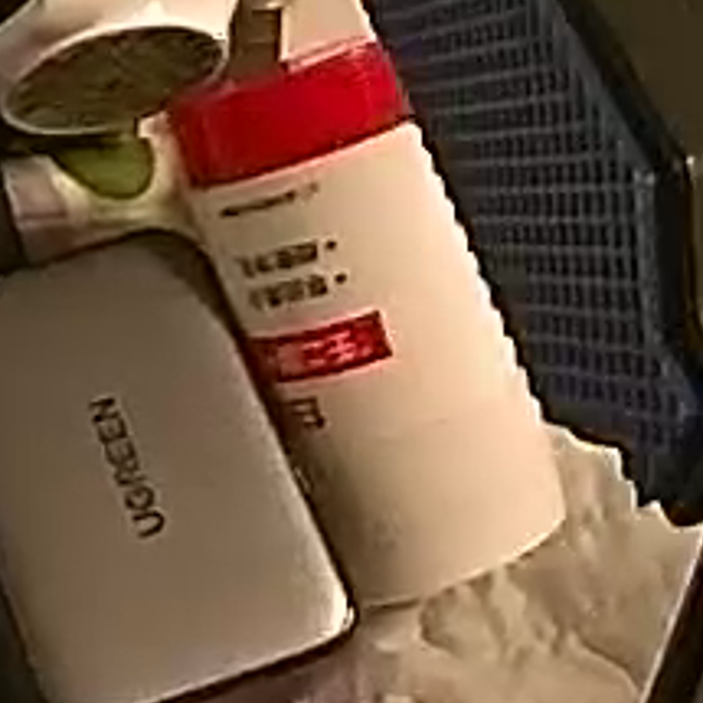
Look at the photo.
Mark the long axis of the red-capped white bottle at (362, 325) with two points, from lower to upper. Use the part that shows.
(452, 588) and (268, 60)
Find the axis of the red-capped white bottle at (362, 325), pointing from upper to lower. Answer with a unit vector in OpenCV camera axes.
x=0.34, y=0.93, z=0.15
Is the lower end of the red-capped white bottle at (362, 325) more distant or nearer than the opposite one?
more distant
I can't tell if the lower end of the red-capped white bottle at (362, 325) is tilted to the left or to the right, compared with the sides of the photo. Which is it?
to the right
